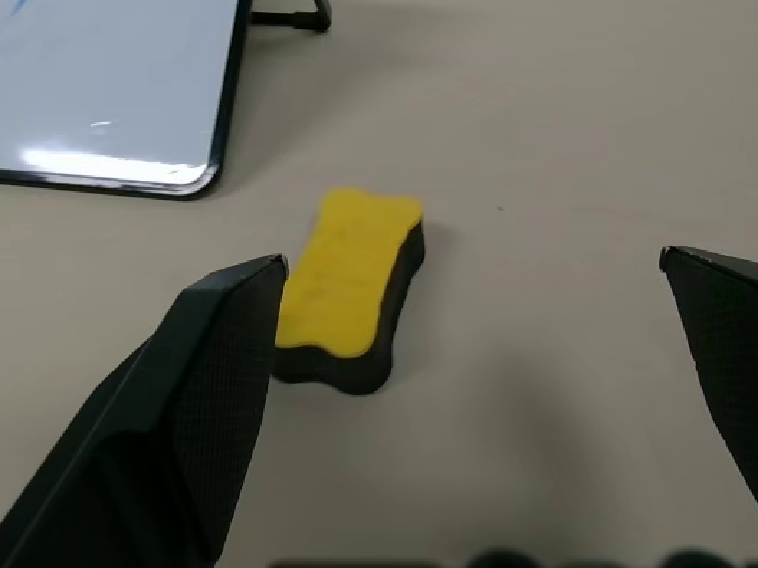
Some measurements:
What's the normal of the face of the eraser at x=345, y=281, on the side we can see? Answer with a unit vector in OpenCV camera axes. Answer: [-0.02, -0.66, -0.75]
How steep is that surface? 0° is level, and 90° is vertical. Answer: 2 deg.
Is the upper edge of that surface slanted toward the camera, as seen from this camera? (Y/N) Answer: N
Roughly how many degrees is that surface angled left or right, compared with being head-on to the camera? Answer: Left by 5 deg.
